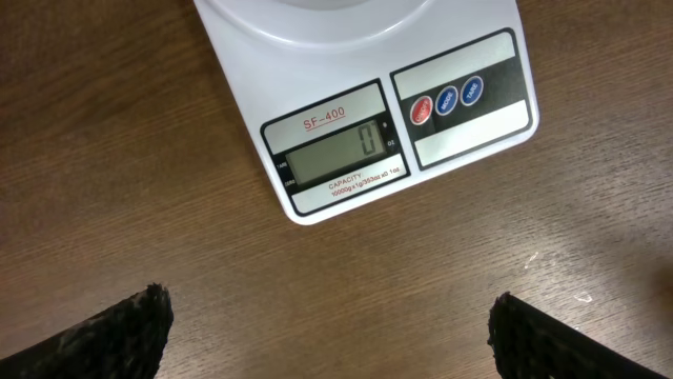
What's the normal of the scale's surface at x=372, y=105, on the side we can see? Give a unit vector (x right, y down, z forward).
[0.07, 0.25, -0.97]
